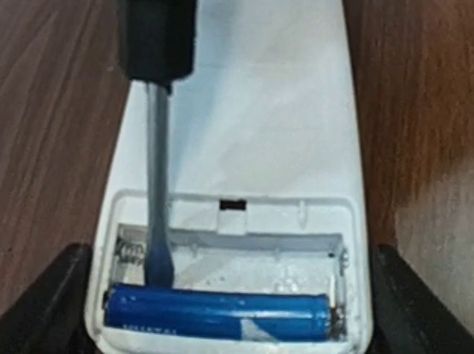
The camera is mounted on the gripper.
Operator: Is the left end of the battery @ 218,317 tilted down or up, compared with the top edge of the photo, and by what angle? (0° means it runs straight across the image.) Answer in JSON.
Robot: {"direction": "up", "degrees": 4}
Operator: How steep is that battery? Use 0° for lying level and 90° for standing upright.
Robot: 23°
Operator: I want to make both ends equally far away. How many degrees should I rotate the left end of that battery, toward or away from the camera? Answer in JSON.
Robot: {"turn": "toward", "degrees": 5}
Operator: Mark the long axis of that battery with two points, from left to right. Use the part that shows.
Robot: 105,304 and 332,319
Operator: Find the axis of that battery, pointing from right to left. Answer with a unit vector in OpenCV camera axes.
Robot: x=-1.00, y=-0.04, z=0.06
